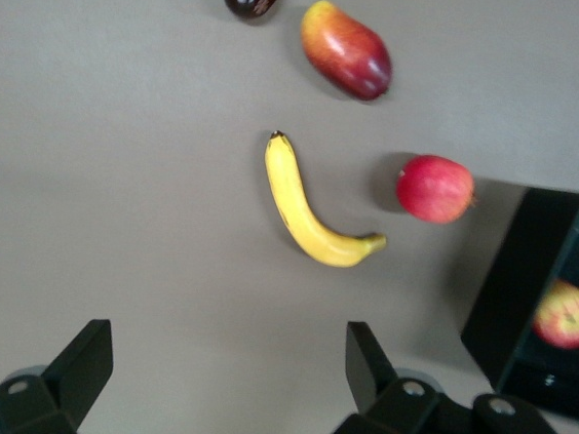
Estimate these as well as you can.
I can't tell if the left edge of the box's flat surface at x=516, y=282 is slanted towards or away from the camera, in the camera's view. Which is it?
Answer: away from the camera
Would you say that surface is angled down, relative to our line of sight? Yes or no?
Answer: no
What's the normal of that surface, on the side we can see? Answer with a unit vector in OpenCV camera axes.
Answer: (-0.95, -0.30, -0.07)
